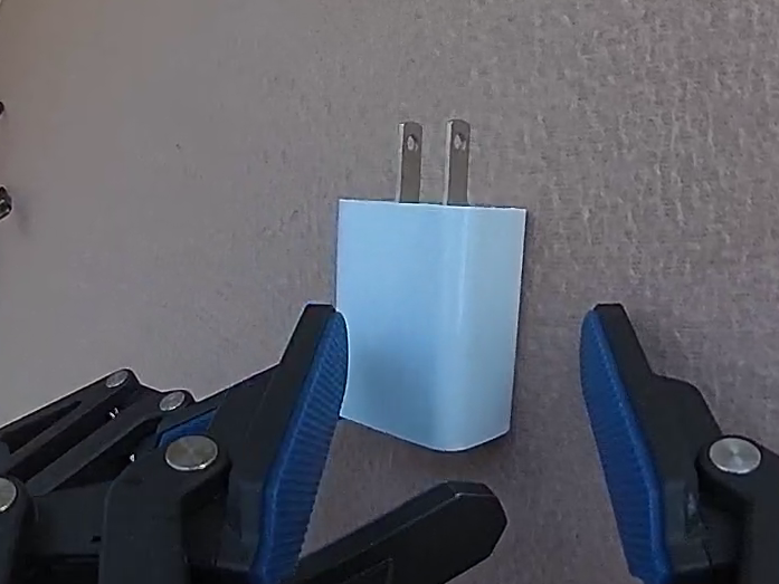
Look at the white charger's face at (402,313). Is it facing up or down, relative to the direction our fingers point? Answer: up
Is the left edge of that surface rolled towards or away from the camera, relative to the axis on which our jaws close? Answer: away
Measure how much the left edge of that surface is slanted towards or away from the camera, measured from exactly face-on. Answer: away by 45°
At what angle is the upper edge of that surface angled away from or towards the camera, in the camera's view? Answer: towards by 6°
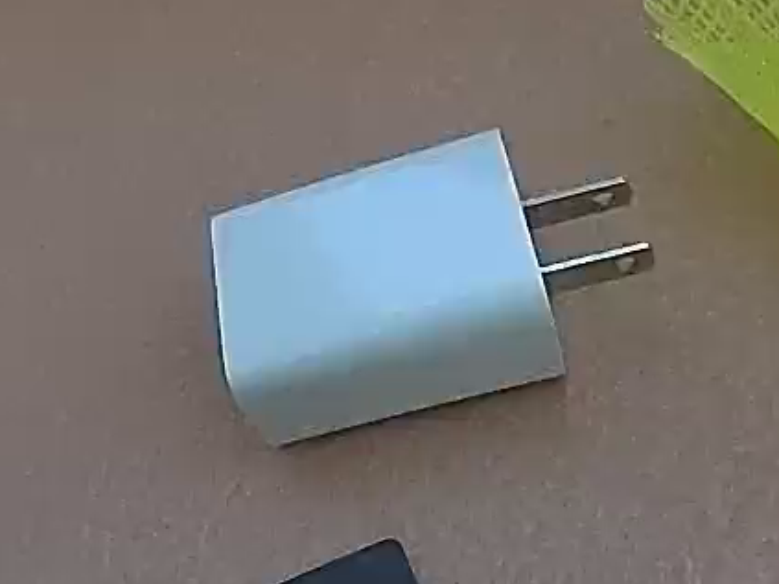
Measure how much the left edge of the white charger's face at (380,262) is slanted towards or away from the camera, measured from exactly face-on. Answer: away by 18°
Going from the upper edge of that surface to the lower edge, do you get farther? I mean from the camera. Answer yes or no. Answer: no
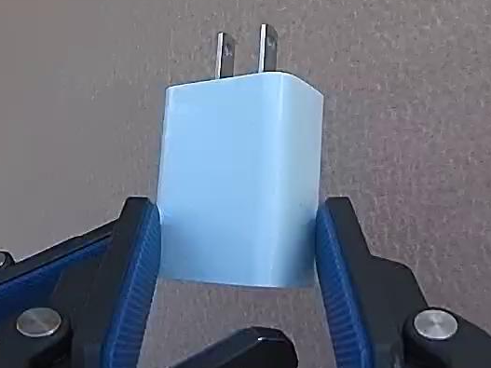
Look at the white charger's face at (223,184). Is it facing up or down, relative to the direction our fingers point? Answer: up
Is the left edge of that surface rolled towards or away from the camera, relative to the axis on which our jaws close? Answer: away
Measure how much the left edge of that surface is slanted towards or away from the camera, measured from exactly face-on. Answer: away by 29°
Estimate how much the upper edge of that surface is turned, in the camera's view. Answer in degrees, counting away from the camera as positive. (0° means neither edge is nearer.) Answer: 10
